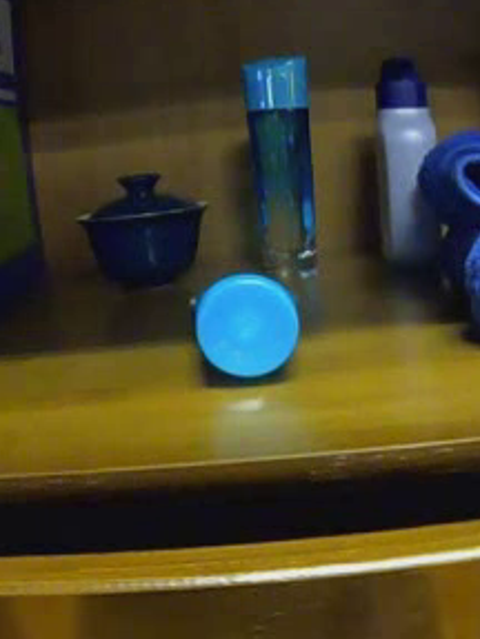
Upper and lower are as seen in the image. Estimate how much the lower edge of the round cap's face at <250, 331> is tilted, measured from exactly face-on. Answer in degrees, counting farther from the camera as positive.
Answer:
2
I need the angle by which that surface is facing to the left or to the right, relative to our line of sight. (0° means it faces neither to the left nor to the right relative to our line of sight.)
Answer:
left by 3 deg
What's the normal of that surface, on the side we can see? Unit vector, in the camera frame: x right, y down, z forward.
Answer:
(-0.07, 0.01, -1.00)
